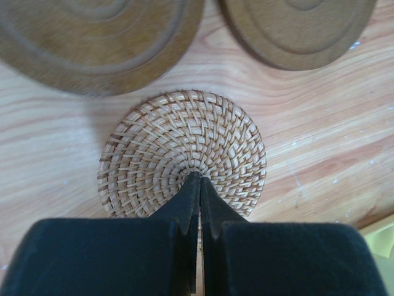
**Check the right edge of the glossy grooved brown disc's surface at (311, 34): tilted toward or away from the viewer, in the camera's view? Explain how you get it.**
Normal (right, down, forward): [0.25, 0.18, -0.95]
Result: away from the viewer

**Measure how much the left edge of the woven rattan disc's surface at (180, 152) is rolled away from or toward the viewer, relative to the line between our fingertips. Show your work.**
Normal (right, down, forward): [0.23, 0.23, -0.95]
Line between the fingertips: [1.00, 0.02, -0.02]
Result: toward the viewer by 15 degrees

